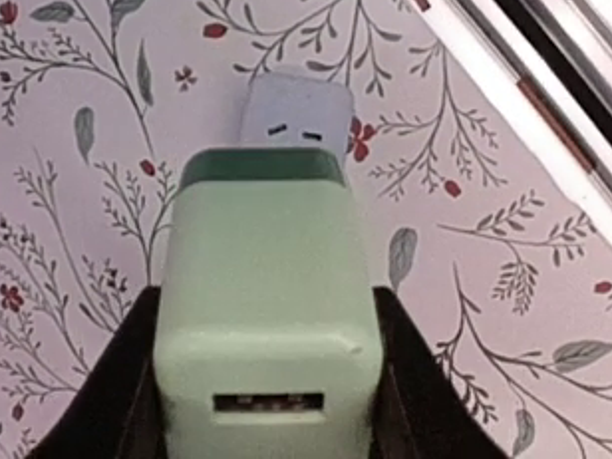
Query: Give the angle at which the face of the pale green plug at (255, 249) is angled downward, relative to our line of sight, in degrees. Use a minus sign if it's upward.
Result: -50
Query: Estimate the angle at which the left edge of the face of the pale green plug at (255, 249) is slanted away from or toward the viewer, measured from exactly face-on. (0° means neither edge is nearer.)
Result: Away by 5 degrees.
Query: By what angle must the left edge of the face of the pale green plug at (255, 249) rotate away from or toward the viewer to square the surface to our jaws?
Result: Turn it toward the viewer by 3 degrees.
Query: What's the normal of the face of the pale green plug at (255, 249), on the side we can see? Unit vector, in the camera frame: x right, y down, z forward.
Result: x=-0.02, y=-0.78, z=-0.63
